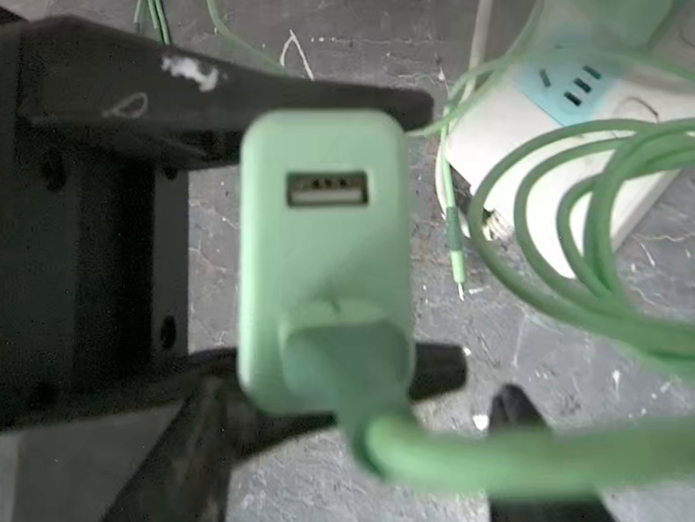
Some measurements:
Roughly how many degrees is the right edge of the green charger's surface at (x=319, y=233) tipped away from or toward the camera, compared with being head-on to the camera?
away from the camera by 1°
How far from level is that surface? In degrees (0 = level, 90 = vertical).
41°
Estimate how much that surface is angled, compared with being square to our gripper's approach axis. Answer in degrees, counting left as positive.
-5
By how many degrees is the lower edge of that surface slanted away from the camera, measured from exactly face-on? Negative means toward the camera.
3
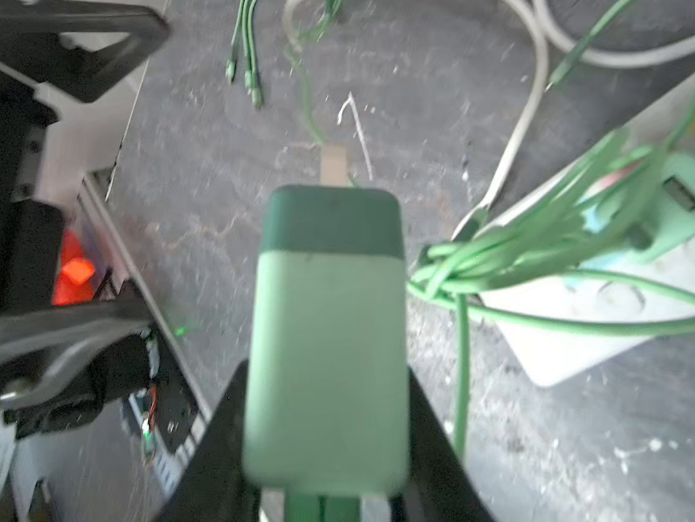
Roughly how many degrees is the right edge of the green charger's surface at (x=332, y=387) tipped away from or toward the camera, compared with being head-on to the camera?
away from the camera by 4°
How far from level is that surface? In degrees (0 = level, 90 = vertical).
45°
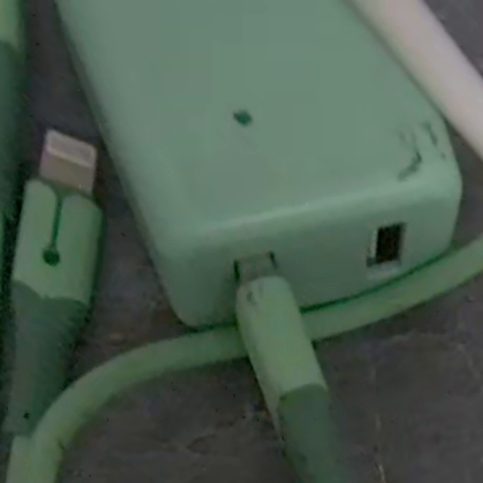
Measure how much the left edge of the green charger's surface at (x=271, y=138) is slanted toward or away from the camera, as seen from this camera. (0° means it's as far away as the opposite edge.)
toward the camera by 2°
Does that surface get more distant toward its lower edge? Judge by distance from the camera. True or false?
false
